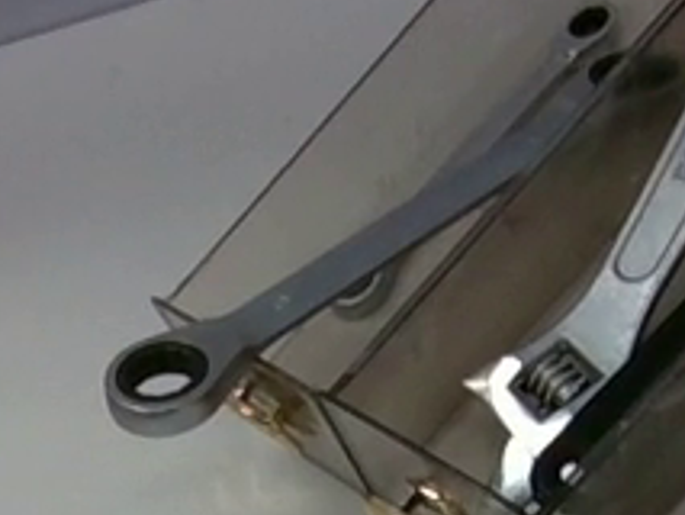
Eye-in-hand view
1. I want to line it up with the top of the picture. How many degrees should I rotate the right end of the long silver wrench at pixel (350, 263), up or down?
turn it down by 34°
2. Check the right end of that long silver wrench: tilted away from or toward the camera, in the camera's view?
away
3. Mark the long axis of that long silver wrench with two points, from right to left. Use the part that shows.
(625, 80) and (115, 420)
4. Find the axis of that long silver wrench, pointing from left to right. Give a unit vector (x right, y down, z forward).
x=0.70, y=-0.43, z=0.57
